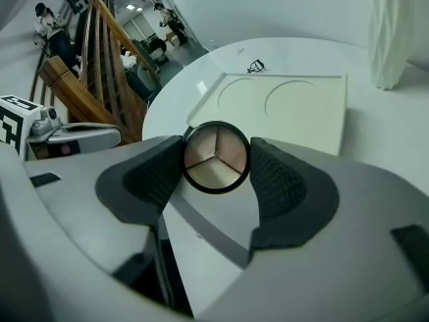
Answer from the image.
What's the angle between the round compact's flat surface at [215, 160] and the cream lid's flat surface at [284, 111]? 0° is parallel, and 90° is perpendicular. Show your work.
Normal (right, down, forward): [0.00, 0.17, -0.99]
Other normal: [-0.52, -0.36, -0.77]
Result: 46 degrees
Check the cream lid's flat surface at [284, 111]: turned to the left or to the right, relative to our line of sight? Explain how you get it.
Normal (right, down, forward): [-0.52, -0.36, -0.77]
Result: To the left
